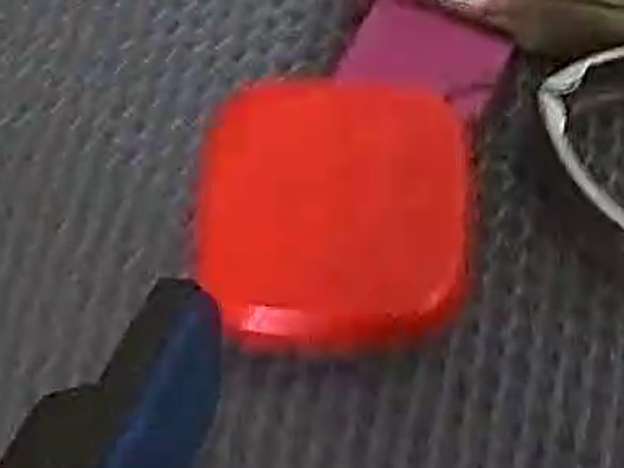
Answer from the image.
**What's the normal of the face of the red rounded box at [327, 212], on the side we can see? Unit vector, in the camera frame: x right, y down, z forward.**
(-0.07, -0.33, -0.94)

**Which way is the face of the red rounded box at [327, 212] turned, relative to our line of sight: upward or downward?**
up

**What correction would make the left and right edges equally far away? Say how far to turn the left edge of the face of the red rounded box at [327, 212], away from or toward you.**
turn it 3° toward me

